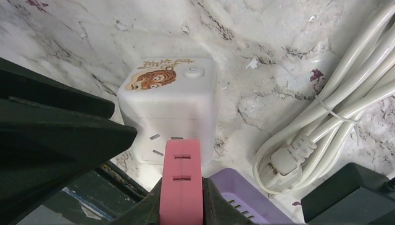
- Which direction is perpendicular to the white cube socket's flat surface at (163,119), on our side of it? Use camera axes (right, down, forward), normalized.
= (-0.13, 0.55, -0.83)
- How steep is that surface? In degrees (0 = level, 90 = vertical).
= 0 degrees.
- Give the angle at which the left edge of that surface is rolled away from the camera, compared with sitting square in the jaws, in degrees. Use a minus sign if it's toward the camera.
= 7
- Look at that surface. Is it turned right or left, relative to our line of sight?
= Left.
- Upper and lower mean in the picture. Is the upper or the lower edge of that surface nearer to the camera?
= The upper edge.
